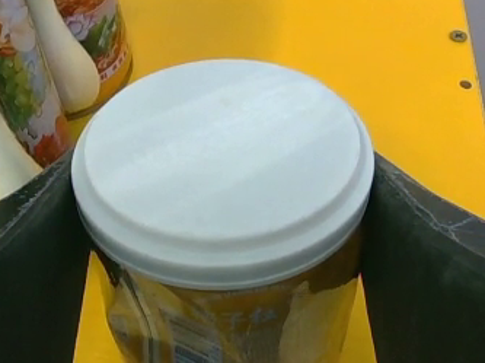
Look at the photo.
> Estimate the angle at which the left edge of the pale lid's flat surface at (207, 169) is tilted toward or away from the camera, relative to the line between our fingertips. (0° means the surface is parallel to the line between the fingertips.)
0 degrees.
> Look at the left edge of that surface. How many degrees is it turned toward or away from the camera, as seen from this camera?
3 degrees away.
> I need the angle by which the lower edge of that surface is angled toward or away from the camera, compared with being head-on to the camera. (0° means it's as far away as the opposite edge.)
44 degrees toward.
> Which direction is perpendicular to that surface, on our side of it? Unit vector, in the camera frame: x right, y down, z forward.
[0.01, -0.69, -0.73]
